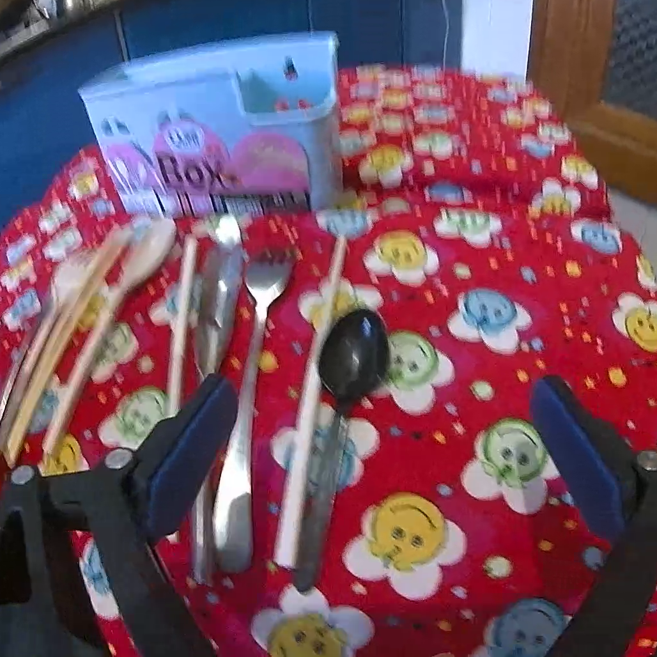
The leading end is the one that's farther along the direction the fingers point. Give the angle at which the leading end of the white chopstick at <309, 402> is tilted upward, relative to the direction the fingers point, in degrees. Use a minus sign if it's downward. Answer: 27
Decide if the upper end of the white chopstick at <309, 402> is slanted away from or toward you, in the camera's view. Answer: away
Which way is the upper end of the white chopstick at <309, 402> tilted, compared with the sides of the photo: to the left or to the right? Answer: right
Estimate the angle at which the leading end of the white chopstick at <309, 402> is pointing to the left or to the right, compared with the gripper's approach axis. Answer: right by 3°
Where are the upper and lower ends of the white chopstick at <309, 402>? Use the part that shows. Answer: <341, 235> and <283, 567>
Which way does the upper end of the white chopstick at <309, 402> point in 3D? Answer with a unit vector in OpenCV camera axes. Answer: x=0.14, y=-0.77, z=0.63
